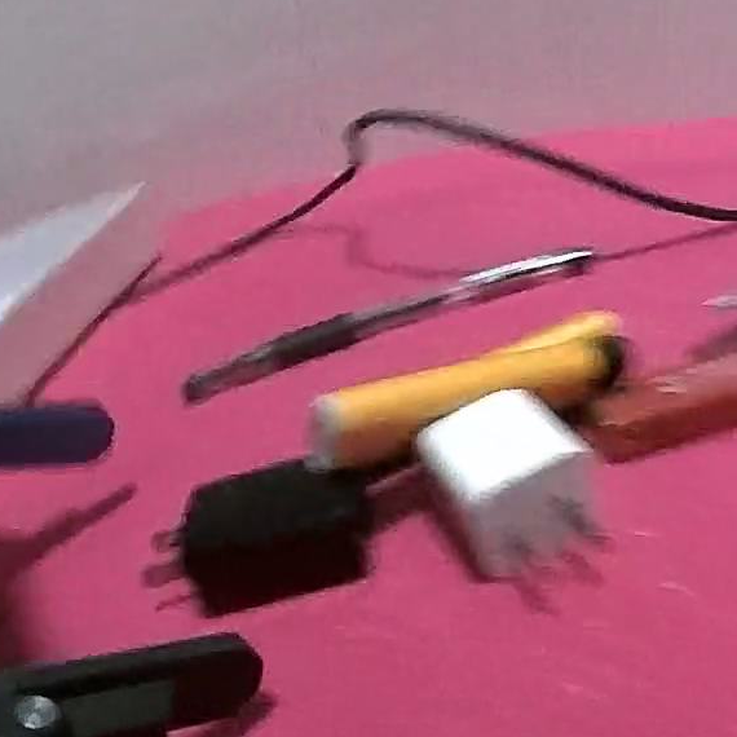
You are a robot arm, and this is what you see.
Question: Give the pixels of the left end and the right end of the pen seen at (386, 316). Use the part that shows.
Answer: (182, 393) and (595, 254)

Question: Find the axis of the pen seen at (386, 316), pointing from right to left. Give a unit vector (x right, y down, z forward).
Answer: x=-0.95, y=0.32, z=0.06

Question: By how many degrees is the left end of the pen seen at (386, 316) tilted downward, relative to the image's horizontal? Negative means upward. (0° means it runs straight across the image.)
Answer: 19

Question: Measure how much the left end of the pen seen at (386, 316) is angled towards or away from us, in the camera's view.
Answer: 1° away from us

